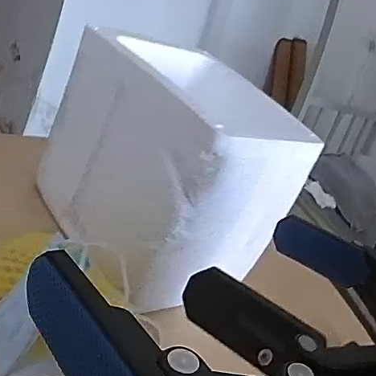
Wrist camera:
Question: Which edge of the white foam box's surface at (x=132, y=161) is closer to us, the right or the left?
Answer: Right

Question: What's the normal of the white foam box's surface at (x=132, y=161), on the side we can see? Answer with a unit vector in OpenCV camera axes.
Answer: x=-0.65, y=0.01, z=-0.76

